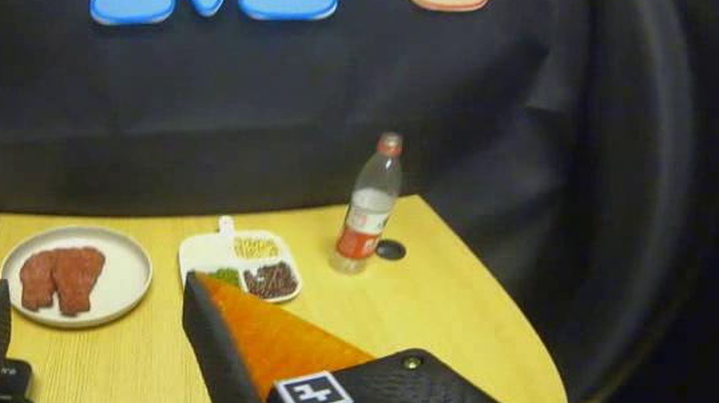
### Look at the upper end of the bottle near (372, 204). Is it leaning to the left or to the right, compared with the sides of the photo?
right

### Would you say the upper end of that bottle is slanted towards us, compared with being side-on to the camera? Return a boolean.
true

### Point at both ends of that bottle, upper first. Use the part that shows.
(392, 133) and (344, 273)

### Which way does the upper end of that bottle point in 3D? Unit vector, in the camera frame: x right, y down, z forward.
(0.26, -0.91, -0.33)

